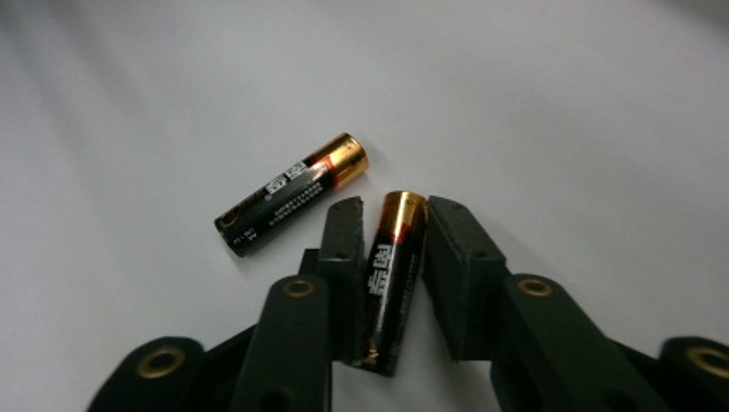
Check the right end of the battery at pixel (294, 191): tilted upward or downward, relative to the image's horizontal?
Upward.
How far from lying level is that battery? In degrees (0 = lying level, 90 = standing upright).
1°.
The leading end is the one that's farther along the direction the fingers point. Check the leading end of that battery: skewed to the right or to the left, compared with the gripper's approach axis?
To the right.
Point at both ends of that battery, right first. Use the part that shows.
(361, 145) and (224, 240)
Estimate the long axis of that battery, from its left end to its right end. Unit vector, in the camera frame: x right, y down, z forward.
(0.78, -0.58, 0.24)
